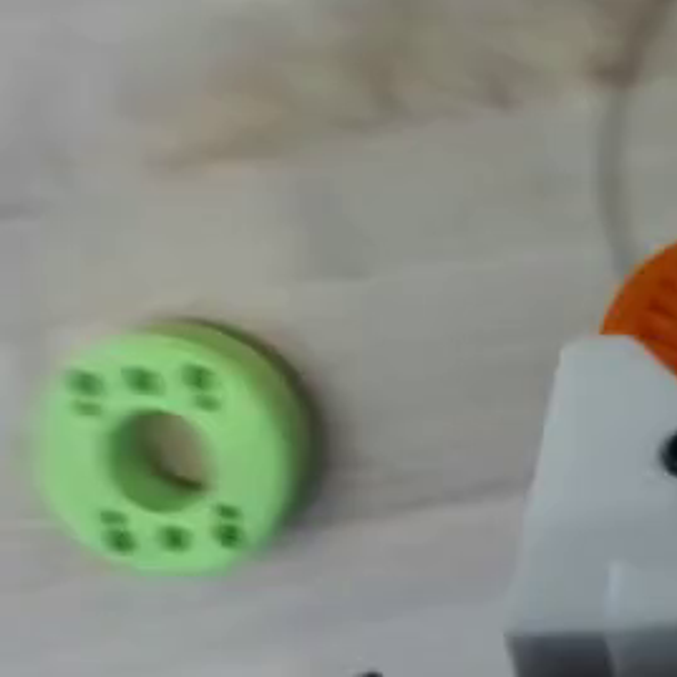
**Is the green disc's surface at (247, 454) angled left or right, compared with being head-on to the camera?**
left

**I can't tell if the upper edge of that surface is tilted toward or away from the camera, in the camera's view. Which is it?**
toward

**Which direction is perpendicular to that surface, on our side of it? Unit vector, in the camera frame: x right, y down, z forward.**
(-0.43, 0.30, -0.85)

